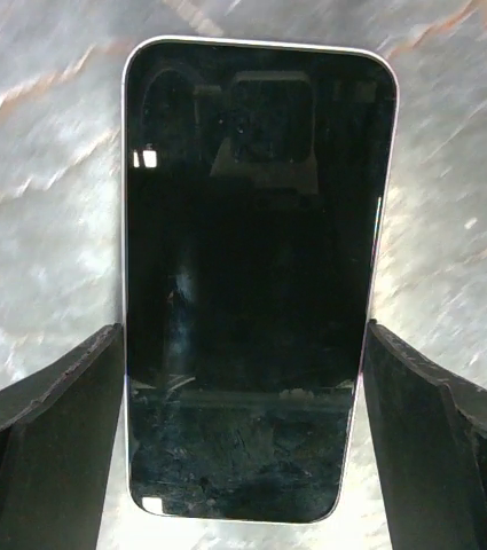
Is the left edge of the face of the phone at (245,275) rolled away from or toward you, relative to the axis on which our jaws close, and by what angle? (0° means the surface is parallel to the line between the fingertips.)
away by 1°
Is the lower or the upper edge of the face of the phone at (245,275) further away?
lower
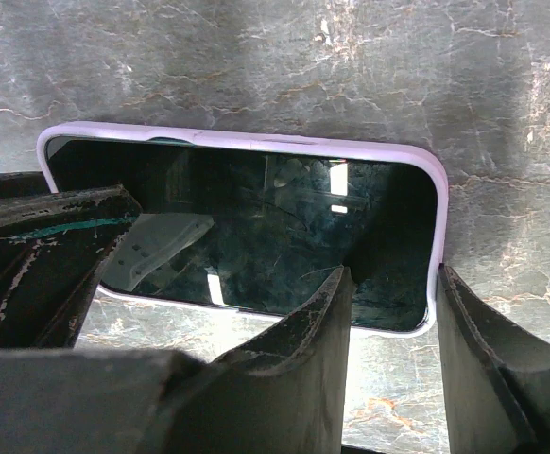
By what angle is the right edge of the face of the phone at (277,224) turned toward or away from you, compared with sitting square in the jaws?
toward by 9°
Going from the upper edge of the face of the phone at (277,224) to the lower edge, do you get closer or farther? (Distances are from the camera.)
farther
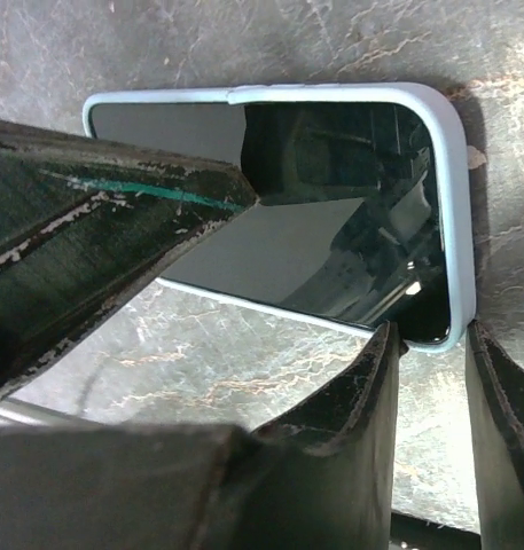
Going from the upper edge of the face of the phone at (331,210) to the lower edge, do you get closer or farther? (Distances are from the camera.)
farther
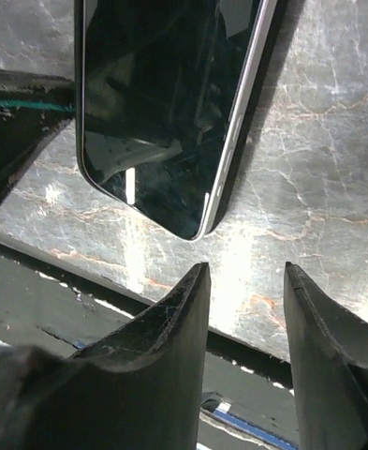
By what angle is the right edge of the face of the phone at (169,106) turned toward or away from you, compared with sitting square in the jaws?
toward by 21°
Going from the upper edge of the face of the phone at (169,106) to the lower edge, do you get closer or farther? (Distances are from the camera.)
farther
